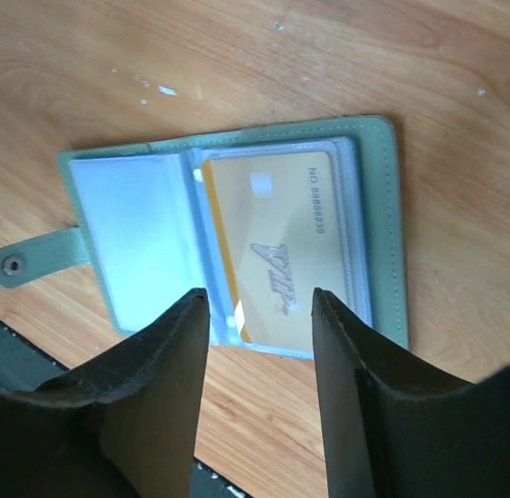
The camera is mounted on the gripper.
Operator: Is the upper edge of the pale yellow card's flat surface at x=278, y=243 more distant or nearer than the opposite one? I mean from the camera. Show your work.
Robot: Normal (right, down, forward): [-0.40, 0.40, -0.83]
Result: Nearer.
